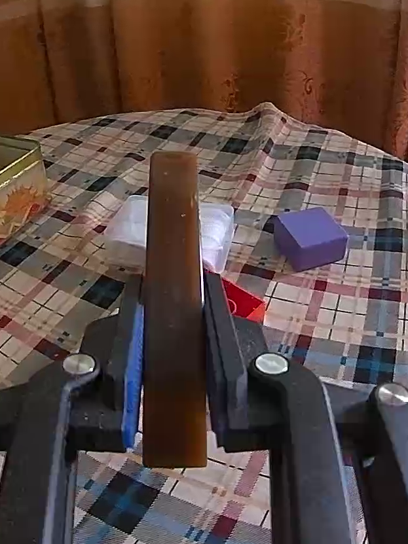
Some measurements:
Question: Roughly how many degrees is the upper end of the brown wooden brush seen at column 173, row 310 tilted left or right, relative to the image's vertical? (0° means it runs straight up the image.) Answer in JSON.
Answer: {"direction": "none", "degrees": 0}

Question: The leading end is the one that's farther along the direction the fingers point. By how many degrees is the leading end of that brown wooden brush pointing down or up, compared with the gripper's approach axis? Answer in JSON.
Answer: {"direction": "up", "degrees": 40}

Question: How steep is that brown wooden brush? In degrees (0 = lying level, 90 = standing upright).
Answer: 23°.

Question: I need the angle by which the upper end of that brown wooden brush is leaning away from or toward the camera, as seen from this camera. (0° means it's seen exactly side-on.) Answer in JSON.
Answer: {"direction": "away", "degrees": 20}

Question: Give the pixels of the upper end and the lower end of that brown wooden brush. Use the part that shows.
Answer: column 172, row 151 and column 174, row 467

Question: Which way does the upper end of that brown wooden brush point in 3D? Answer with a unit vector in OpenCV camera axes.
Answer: [-0.04, -0.92, 0.39]

